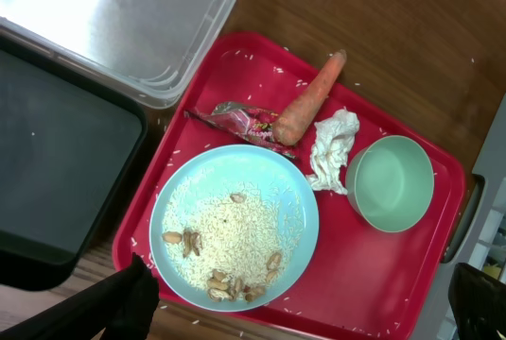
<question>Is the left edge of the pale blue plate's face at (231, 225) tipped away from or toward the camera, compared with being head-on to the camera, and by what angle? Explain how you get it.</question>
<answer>Normal (right, down, forward): x=0.20, y=0.02, z=-0.98
Result: toward by 8 deg</answer>
